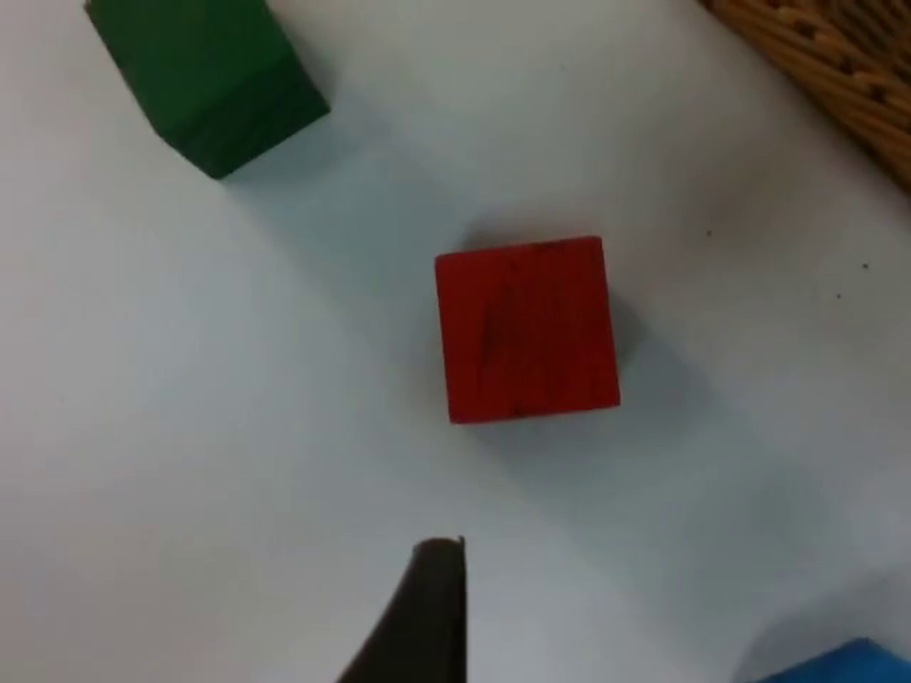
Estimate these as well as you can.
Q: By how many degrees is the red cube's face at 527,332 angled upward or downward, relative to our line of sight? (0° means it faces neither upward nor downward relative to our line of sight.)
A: Upward by 7 degrees
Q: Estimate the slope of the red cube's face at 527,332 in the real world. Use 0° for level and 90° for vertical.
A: 1 degree
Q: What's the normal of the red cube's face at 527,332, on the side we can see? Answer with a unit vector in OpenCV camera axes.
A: [-0.08, -0.12, -0.99]
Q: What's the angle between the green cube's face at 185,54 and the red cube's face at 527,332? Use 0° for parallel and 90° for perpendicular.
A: 1 degree
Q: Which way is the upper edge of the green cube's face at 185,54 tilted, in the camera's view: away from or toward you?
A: Away from me
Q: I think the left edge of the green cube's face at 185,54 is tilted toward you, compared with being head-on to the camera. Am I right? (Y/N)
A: N
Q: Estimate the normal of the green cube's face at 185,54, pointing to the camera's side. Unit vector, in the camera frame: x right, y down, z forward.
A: [-0.09, -0.10, -0.99]
